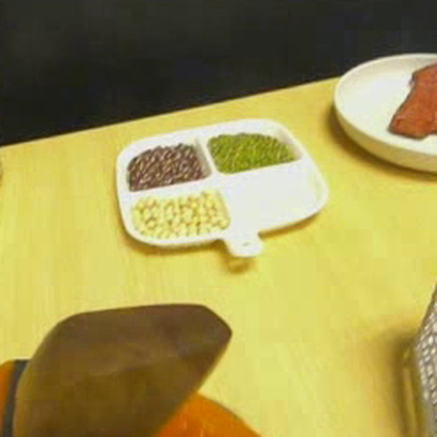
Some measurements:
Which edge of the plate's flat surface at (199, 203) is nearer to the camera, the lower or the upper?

lower

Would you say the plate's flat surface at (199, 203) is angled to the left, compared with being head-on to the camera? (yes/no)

yes

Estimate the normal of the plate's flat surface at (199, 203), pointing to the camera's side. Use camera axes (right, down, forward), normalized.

[-0.09, -0.76, -0.65]

